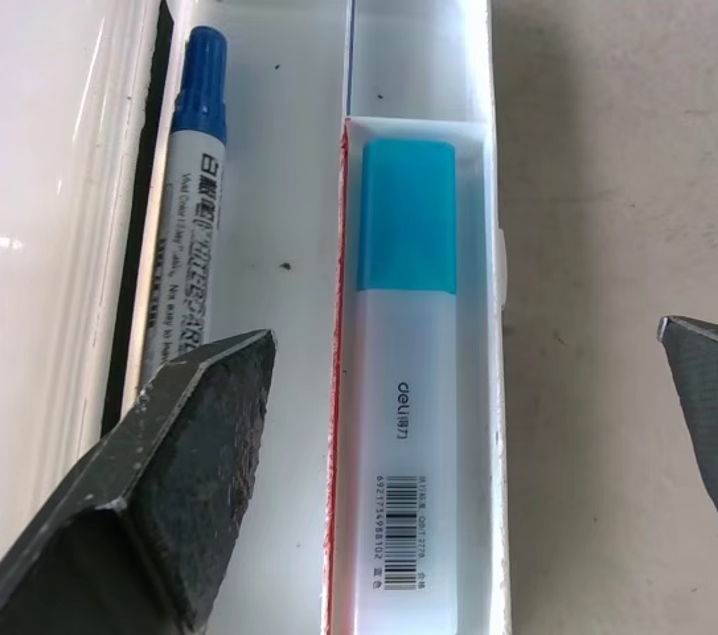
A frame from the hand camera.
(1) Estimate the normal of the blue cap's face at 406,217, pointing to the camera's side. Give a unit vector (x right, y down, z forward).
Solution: (-0.08, -0.27, -0.96)
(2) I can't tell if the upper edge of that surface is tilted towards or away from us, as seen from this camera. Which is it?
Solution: Away from us.
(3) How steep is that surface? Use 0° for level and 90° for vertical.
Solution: 3°.
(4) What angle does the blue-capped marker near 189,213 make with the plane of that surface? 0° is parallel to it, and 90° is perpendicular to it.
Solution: 1°.
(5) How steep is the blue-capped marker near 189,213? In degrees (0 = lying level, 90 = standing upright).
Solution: 0°.
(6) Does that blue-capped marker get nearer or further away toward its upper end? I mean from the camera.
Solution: Further away.
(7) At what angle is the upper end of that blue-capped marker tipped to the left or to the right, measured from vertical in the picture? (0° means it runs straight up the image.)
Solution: To the right by 6°.
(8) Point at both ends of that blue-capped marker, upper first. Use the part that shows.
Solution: 211,28 and 170,384
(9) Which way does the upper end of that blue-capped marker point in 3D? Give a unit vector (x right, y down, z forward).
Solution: (0.02, -0.97, 0.25)
